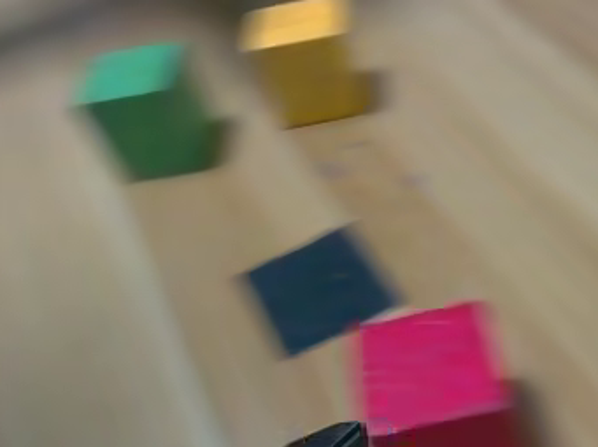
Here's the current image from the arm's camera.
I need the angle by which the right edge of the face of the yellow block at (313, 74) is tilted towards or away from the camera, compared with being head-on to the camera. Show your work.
Normal (right, down, forward): x=-0.10, y=0.63, z=-0.77
Result: 6° towards the camera
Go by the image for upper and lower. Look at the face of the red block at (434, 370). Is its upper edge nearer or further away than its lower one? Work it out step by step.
Normal (right, down, forward): x=-0.33, y=-0.71, z=-0.62
Result: Further away
